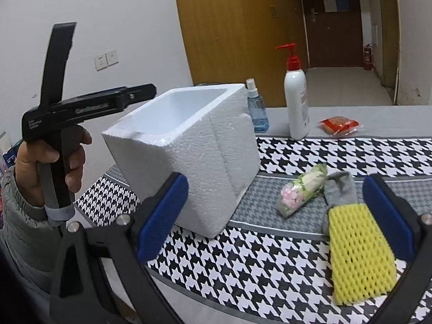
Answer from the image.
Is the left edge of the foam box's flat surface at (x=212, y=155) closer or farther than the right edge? closer
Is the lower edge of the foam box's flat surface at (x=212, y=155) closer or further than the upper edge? further
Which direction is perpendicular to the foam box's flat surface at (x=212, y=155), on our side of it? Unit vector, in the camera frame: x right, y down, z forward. (0.80, 0.12, -0.58)
